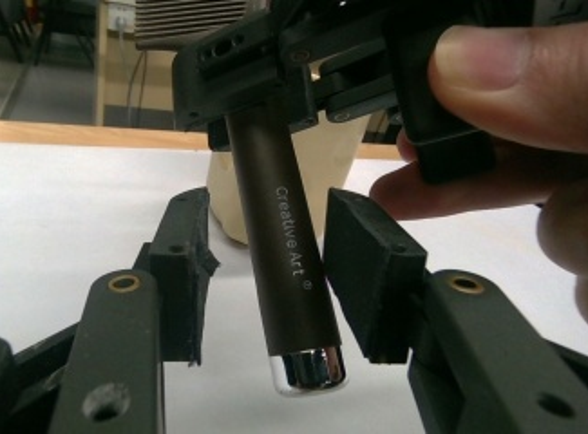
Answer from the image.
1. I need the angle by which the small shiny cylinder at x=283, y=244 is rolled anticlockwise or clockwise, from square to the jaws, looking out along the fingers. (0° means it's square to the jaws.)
12 deg anticlockwise
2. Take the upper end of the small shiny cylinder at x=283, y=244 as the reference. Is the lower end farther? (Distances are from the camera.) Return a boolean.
False
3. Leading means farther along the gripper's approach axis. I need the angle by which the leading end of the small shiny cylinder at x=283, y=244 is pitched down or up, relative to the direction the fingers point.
53 deg up
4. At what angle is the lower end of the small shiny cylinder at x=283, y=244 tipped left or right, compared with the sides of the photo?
13 deg right
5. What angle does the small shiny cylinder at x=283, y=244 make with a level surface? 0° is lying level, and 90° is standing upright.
35 deg
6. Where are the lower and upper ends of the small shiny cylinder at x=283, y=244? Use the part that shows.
x=315, y=392 and x=252, y=105
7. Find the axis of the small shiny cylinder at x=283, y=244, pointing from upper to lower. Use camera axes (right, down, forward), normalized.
[0.22, 0.93, -0.29]
